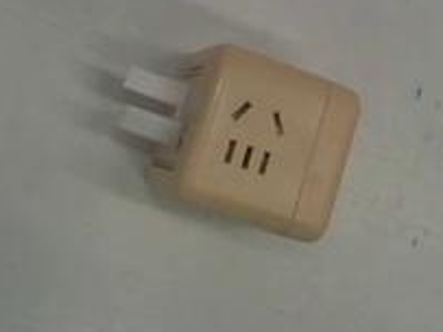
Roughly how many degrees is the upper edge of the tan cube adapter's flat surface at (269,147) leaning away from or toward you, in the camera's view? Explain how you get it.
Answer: Normal (right, down, forward): [0.24, 0.04, -0.97]
Result: toward me by 1°
